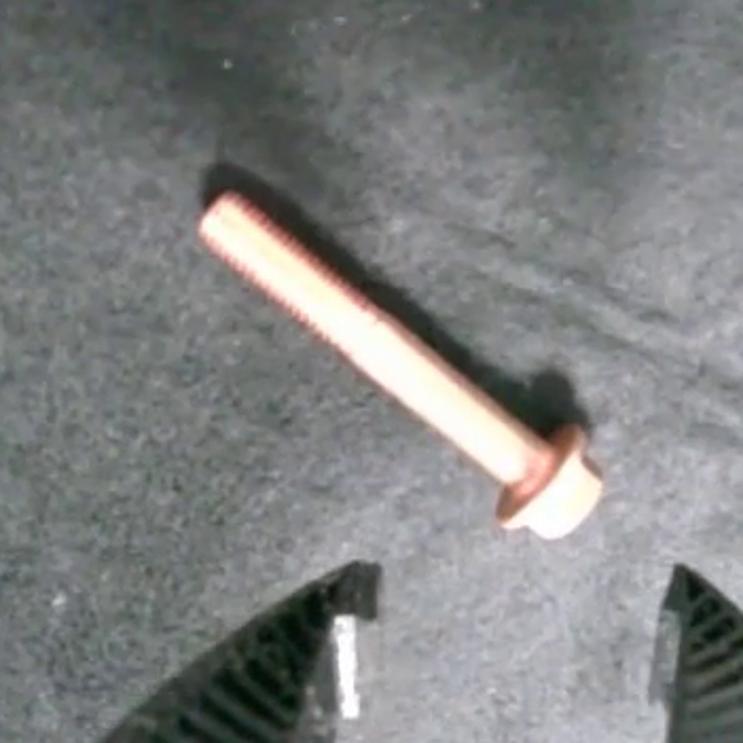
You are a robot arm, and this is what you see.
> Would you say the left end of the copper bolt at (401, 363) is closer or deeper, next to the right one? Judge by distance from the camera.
Closer
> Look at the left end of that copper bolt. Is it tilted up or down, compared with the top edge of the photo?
Up
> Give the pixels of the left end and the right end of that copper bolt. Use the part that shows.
(205, 205) and (589, 514)
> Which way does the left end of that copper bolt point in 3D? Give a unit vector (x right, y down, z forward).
(-0.78, -0.62, -0.13)
